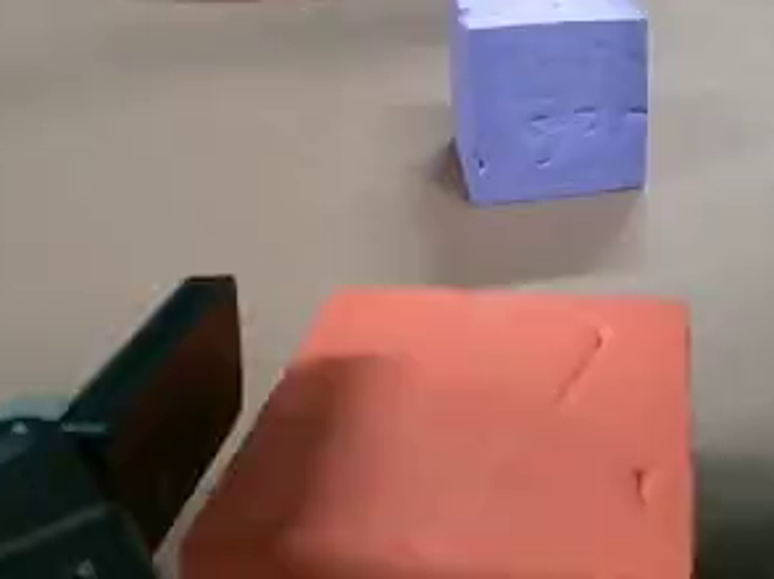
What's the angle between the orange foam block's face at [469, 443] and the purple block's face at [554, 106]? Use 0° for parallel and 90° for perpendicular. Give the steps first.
Normal (right, down, forward): [-0.06, -0.85, -0.53]
Other normal: [0.06, 0.53, -0.85]
Result: 89°.

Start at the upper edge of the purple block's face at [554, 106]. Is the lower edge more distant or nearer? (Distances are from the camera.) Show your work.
Normal (right, down, forward): [0.06, 0.53, -0.85]
Result: More distant.

